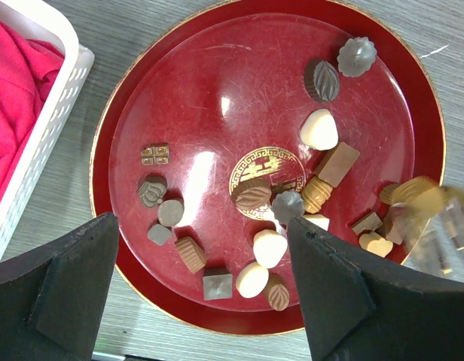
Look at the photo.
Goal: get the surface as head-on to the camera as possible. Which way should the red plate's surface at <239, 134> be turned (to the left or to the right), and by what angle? Turn it 11 deg to the left.
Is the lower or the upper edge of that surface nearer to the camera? The upper edge.
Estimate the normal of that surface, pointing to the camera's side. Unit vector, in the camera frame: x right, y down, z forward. x=0.16, y=0.31, z=-0.94
